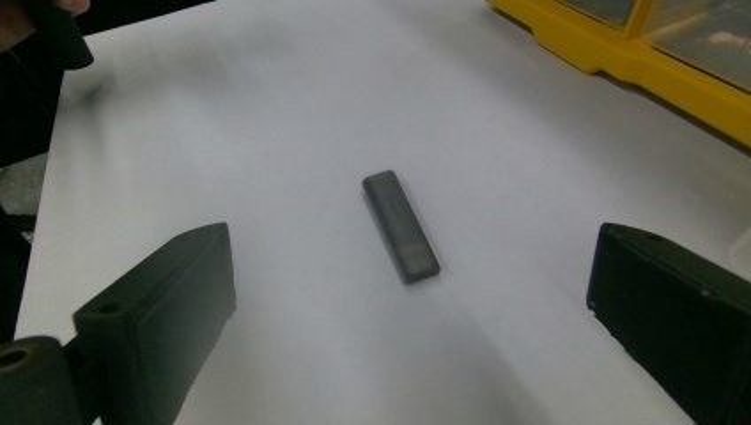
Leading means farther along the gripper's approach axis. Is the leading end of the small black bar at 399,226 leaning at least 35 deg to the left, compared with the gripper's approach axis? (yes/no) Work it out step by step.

Ends: upper 374,173; lower 424,281
Axis, lower to upper (right, down, forward): [-0.32, -0.74, 0.59]
Fingers: [-0.01, -0.31, 0.95]
Result: No

